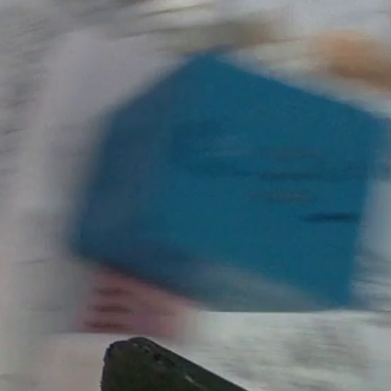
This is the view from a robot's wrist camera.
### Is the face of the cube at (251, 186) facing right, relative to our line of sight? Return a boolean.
True

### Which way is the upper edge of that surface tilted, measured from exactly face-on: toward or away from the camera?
Away

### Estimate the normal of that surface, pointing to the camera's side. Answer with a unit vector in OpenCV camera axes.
[0.51, -0.16, -0.85]

